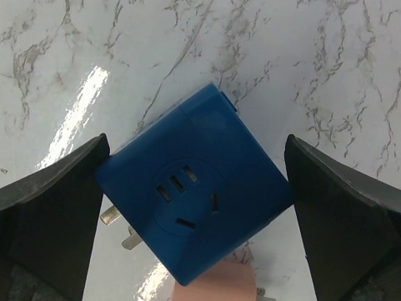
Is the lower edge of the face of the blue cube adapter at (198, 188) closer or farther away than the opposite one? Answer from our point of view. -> Farther away
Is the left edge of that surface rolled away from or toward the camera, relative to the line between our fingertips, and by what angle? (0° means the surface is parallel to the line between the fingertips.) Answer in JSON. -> {"direction": "none", "degrees": 0}
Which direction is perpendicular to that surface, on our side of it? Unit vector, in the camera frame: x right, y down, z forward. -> (0.00, 0.17, -0.98)
